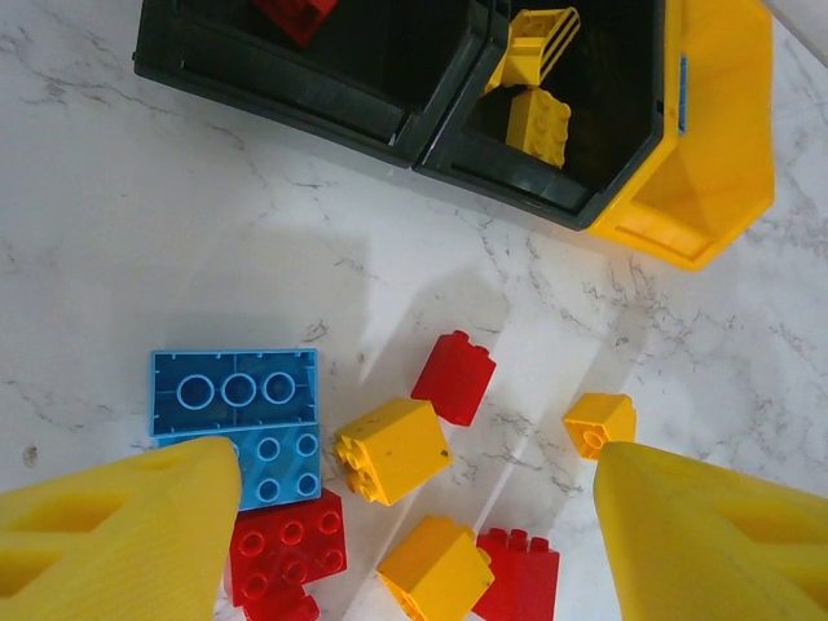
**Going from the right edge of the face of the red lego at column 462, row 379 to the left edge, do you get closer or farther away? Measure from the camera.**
Closer.

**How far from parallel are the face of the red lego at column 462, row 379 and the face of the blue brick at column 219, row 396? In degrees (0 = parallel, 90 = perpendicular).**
6°.

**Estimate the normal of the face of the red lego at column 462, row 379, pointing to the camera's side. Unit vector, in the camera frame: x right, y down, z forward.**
x=0.50, y=-0.08, z=-0.86

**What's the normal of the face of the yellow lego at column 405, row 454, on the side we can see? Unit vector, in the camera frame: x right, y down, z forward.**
x=0.51, y=-0.10, z=-0.85

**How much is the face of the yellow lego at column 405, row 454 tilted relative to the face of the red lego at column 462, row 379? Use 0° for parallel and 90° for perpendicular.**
1°.

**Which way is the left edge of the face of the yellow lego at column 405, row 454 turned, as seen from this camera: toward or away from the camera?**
Toward.

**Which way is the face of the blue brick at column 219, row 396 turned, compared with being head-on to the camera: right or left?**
Right.

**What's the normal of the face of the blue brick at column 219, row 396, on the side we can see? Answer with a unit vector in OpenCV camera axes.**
x=0.59, y=-0.09, z=-0.80

